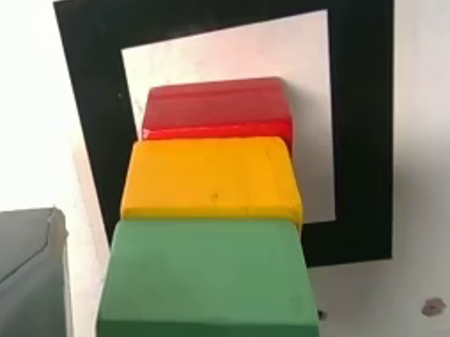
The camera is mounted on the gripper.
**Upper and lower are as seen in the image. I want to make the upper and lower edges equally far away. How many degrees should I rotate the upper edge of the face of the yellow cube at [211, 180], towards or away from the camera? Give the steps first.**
Normal (right, down, forward): (-0.02, -0.89, -0.45)
Result: turn it towards the camera by 62°

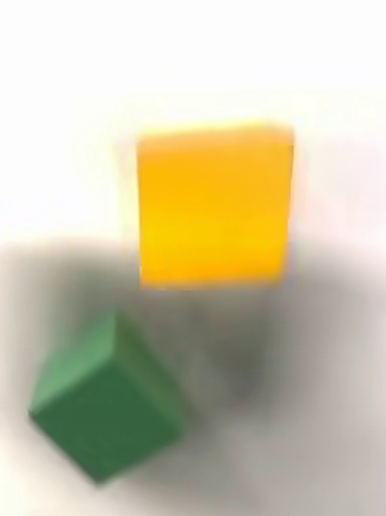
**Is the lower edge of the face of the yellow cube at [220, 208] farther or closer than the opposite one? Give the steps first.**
Normal (right, down, forward): (0.09, 0.30, -0.95)
Result: farther

